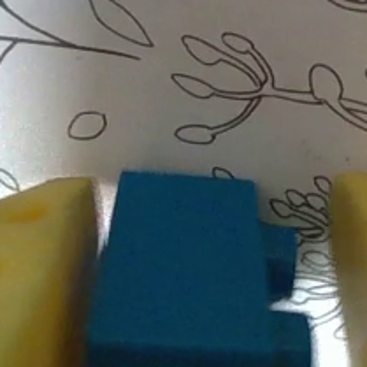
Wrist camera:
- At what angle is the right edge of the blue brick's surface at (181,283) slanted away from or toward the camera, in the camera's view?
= 0 degrees
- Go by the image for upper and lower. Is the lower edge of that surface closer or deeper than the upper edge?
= closer
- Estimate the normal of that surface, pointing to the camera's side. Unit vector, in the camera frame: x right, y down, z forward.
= (0.01, -0.82, -0.57)
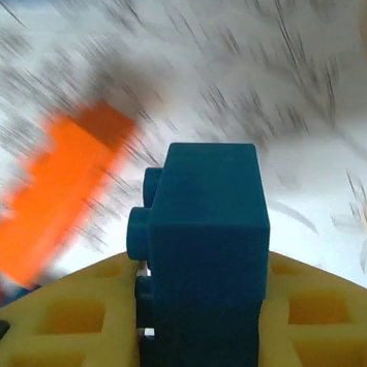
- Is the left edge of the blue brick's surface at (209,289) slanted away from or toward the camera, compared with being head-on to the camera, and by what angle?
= away from the camera by 1 degree
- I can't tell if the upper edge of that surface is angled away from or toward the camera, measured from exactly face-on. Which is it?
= toward the camera
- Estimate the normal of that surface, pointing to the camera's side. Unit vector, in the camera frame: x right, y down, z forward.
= (-0.06, 0.38, -0.92)
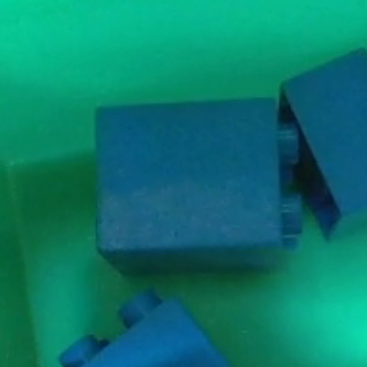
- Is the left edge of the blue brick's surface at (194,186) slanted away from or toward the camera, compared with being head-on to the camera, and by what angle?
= away from the camera by 4 degrees
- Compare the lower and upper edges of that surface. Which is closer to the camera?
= the lower edge
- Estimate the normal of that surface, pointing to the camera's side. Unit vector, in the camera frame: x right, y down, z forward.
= (-0.08, -0.24, -0.97)
